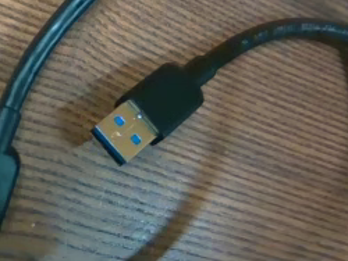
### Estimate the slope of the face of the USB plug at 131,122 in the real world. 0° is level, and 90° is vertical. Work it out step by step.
Normal (right, down, forward): (0.51, -0.10, -0.85)
Up: (0.64, 0.05, -0.77)
Result: 12 degrees

